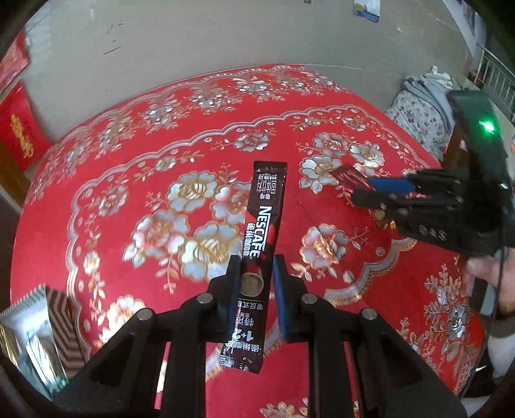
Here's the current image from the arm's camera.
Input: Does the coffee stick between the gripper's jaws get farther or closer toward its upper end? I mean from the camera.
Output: Farther.
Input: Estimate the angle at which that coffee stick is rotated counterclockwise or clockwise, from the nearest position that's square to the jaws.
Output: 10 degrees CW.
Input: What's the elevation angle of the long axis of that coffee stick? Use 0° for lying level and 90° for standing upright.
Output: 5 degrees.
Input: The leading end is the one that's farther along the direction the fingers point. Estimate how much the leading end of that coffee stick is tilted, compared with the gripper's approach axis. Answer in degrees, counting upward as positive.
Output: 47
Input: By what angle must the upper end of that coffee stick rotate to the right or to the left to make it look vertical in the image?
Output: Turn it 7 degrees left.
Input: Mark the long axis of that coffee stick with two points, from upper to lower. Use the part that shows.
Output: (270, 160) and (243, 371)
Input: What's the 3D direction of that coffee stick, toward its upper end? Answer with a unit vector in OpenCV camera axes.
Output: x=0.12, y=-0.87, z=0.48
